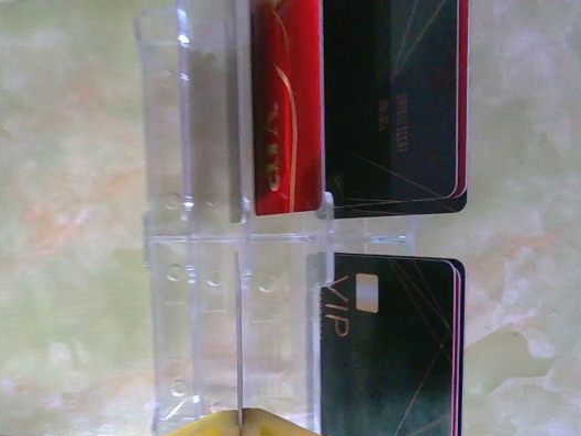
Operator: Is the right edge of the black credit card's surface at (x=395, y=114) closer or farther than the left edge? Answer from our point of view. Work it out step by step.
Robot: Normal (right, down, forward): (-0.80, 0.01, -0.60)
Result: closer
